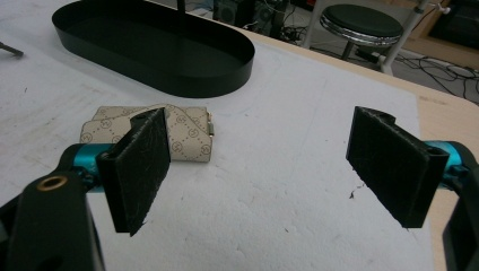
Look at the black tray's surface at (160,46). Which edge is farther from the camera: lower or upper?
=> Upper
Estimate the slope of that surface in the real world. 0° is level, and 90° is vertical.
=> 2°
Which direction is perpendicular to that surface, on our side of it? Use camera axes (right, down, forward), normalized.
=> x=0.12, y=-0.68, z=-0.73
